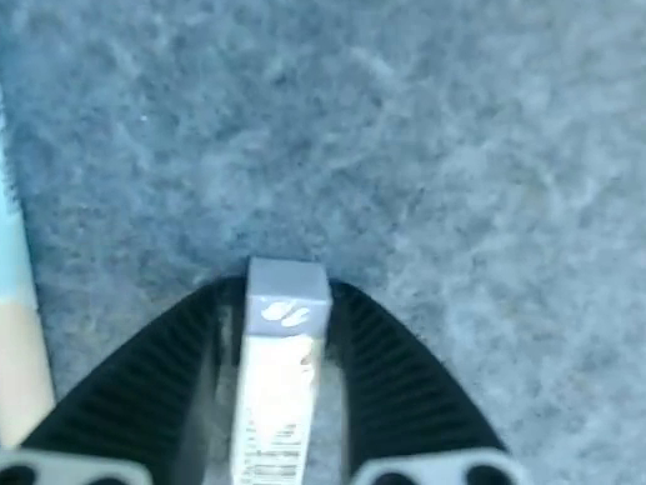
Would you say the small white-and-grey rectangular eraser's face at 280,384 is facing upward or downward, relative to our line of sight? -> downward
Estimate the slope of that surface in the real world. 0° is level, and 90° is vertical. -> 5 deg
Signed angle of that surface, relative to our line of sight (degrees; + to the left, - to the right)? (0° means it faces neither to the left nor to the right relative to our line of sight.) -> -4
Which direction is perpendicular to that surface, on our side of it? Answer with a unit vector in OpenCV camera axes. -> [0.11, 0.48, -0.87]
